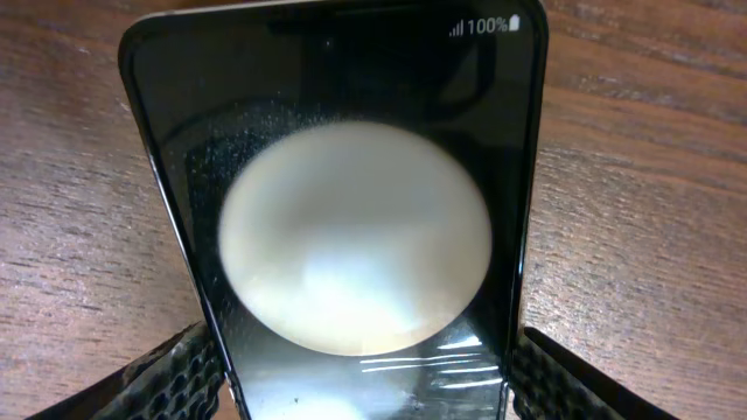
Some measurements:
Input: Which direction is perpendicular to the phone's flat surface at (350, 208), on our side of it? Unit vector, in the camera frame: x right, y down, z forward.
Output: x=0.01, y=0.41, z=-0.91
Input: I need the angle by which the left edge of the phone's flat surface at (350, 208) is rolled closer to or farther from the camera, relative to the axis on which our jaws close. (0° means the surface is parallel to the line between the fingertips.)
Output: closer by 1 degree
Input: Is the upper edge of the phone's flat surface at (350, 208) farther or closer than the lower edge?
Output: closer
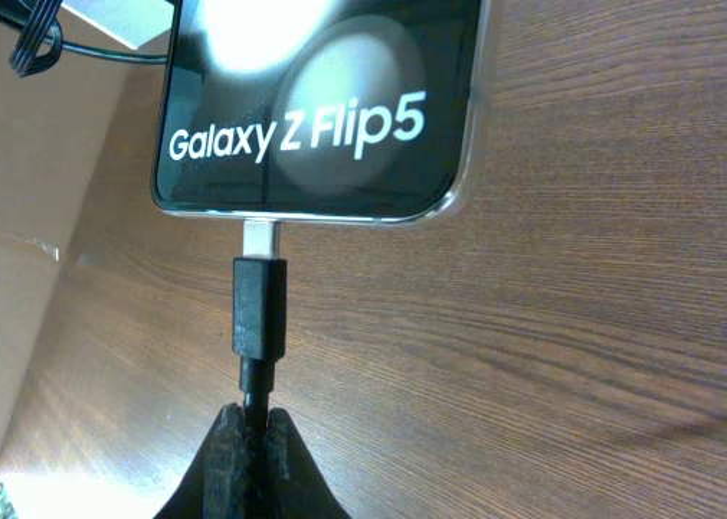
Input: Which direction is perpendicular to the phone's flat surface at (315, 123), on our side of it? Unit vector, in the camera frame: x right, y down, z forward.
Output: x=-0.41, y=-0.10, z=-0.91
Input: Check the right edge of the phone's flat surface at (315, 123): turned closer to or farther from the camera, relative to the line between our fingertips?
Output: closer
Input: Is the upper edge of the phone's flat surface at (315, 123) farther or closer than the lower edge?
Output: farther
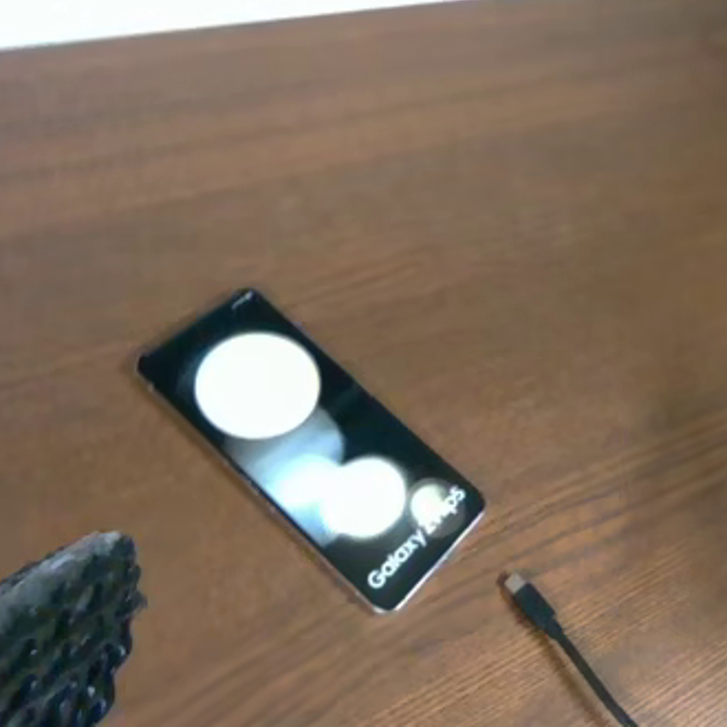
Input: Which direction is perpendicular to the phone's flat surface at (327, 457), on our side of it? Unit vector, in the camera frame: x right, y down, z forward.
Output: x=0.10, y=-0.51, z=-0.86
